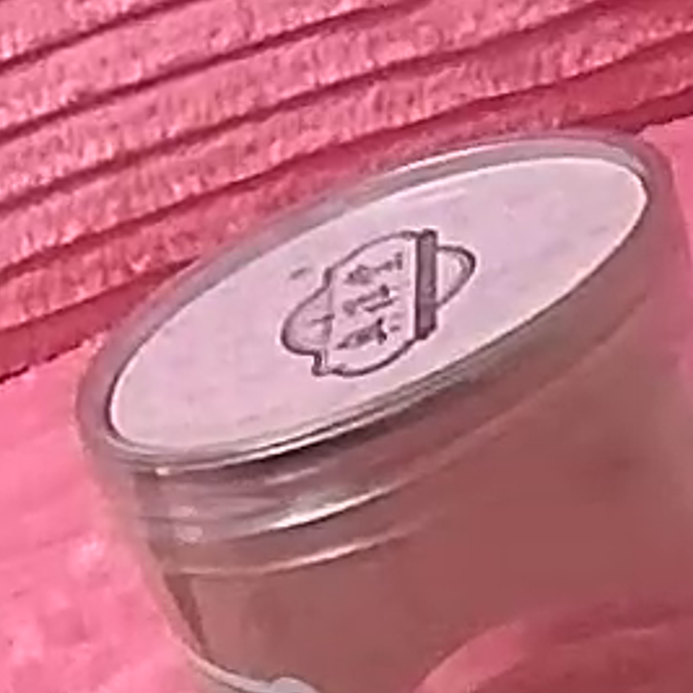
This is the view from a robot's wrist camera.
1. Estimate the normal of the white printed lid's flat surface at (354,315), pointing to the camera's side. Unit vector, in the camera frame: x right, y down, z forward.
[-0.37, -0.85, -0.36]
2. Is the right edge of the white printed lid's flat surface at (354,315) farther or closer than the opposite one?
Closer
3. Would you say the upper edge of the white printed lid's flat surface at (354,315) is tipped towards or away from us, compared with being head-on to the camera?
Away
